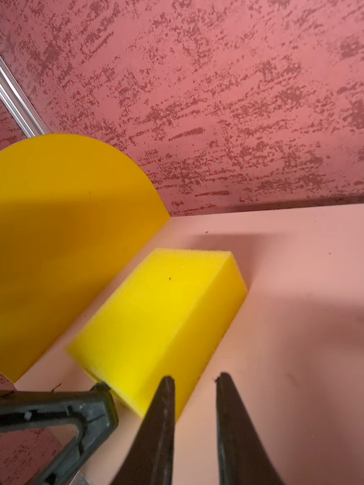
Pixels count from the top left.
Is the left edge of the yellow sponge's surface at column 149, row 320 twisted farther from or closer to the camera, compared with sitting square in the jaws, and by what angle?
farther by 25 degrees

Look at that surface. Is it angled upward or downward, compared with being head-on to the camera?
up

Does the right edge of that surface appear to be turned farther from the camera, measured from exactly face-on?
no

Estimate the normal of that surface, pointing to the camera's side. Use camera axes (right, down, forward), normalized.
x=-0.43, y=-0.75, z=-0.50

